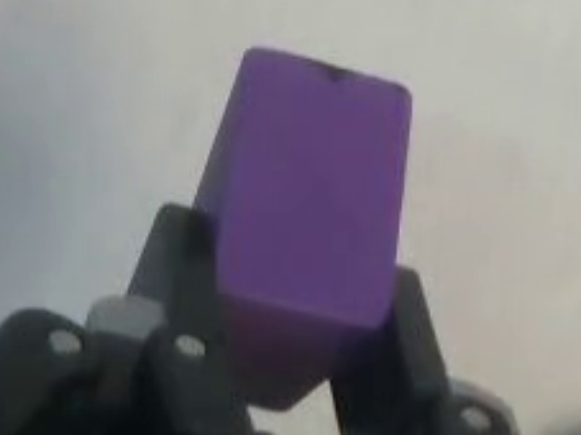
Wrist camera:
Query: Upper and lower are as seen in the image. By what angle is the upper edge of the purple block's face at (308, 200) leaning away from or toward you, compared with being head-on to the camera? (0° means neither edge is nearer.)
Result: 34° away.
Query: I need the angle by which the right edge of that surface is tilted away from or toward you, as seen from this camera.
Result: 17° away.
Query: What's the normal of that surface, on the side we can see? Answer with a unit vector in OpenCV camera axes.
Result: [0.23, -0.53, -0.81]
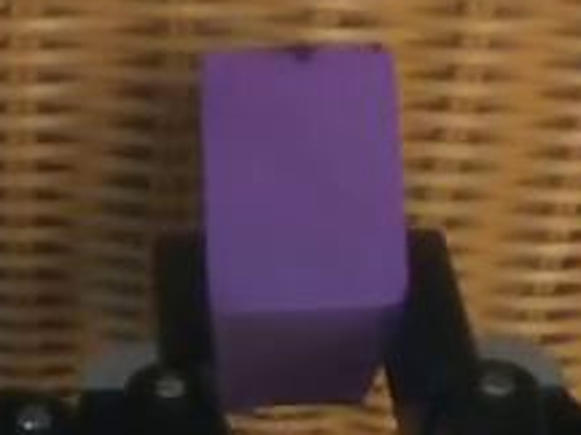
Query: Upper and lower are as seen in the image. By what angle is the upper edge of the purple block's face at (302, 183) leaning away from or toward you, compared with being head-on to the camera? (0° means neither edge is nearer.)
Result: 33° away.
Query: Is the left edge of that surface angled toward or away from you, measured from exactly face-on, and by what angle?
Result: 5° toward.
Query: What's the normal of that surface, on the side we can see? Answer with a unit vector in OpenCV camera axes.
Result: [0.07, -0.53, -0.85]
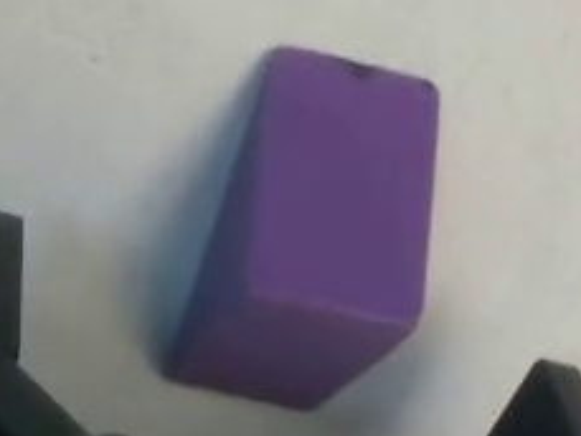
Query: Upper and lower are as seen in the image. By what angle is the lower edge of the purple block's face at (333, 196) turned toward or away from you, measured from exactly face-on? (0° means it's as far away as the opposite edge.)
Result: 25° toward.
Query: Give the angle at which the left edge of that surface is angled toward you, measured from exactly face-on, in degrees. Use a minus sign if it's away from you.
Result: 23
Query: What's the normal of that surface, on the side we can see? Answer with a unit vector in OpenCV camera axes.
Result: [0.33, -0.38, -0.86]
